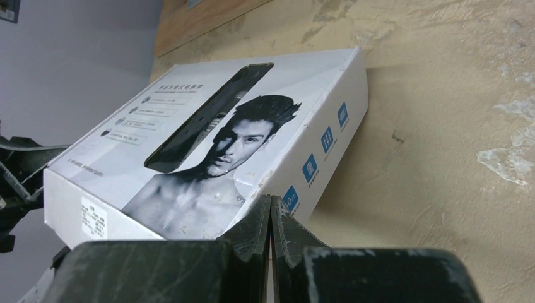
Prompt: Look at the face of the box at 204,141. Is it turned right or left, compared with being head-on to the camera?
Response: left

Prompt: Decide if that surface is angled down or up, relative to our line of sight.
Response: up

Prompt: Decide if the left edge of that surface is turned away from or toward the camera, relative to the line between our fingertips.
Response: away

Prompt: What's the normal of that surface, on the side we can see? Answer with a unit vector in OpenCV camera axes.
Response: x=-0.35, y=-0.71, z=-0.61

